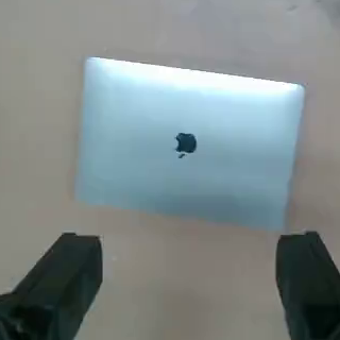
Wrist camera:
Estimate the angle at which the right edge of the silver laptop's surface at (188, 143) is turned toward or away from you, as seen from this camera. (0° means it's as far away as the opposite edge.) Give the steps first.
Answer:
Normal (right, down, forward): x=-0.18, y=0.28, z=-0.94
Result: 8 degrees toward
